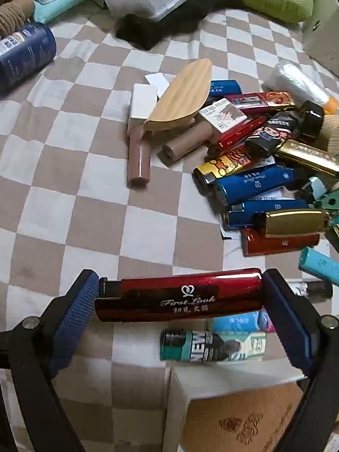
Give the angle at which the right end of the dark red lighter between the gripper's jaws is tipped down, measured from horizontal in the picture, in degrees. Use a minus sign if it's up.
-5

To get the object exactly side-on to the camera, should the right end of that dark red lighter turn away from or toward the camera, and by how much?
turn it 2 degrees away from the camera

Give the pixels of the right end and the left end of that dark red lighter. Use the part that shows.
column 263, row 287 and column 94, row 301

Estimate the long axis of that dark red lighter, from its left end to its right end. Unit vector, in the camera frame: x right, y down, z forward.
(1.00, -0.09, -0.04)

